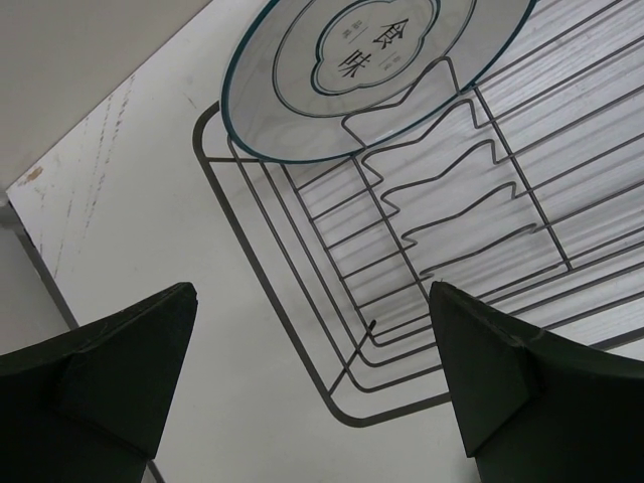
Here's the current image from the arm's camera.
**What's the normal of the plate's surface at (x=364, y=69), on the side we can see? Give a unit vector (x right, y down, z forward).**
x=0.39, y=0.90, z=-0.22

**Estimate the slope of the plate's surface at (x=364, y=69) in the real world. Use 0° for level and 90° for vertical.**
77 deg

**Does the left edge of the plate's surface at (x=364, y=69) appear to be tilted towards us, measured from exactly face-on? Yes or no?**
yes

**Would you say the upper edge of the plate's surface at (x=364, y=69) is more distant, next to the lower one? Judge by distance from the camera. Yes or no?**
no

